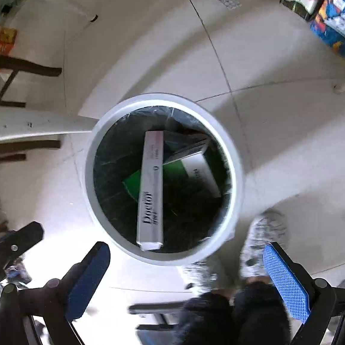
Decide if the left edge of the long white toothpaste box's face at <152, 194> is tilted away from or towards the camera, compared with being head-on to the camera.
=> away from the camera
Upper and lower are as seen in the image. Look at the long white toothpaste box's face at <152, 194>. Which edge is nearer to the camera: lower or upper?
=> the lower edge
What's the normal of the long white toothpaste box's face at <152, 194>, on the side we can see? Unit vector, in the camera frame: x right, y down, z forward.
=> (-0.08, -0.50, -0.86)
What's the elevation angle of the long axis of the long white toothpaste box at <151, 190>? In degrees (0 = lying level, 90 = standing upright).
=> 34°
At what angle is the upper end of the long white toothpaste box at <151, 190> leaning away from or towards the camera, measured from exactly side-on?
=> 27° away from the camera
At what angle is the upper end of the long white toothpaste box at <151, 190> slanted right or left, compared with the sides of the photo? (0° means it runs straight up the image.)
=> 3° right
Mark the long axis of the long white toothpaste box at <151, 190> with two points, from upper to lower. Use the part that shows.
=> <155, 130> and <149, 250>
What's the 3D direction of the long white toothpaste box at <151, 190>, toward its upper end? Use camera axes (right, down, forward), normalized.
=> (0.00, -0.86, 0.50)
